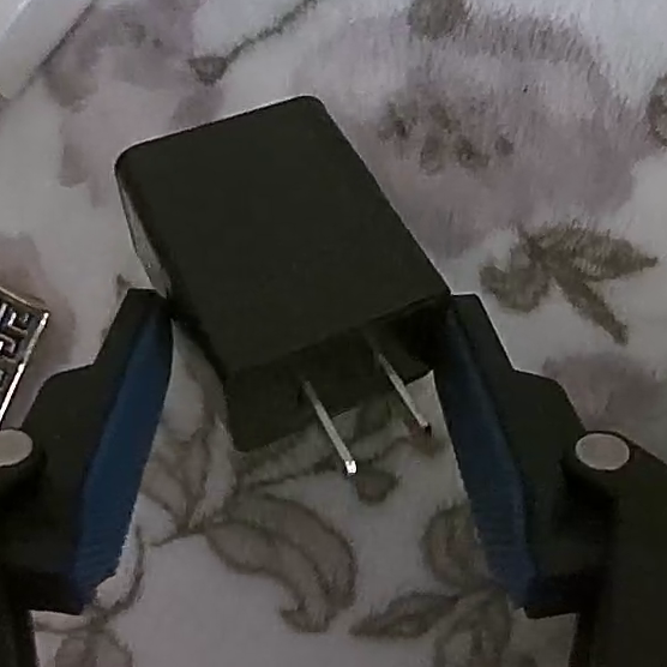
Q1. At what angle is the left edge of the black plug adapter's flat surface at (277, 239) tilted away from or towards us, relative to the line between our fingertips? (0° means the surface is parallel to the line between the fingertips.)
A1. 2 degrees towards

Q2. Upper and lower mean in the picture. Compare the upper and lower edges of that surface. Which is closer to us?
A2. lower

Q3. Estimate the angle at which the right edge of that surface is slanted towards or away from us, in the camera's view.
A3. 2 degrees away

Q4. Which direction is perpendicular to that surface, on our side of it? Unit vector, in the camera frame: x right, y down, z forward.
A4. [0.09, -0.48, -0.87]

